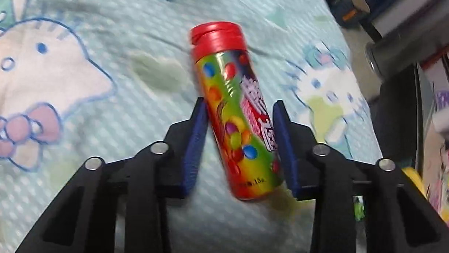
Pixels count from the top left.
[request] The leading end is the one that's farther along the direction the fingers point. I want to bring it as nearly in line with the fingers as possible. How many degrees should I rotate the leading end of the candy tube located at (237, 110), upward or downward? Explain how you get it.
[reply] Ends: upper (213, 21); lower (262, 198)
Axis, lower to upper (right, down, forward): x=-0.25, y=-0.96, z=0.08
Fingers: x=0.06, y=-0.57, z=0.82
Result: Turn it down by 51 degrees.
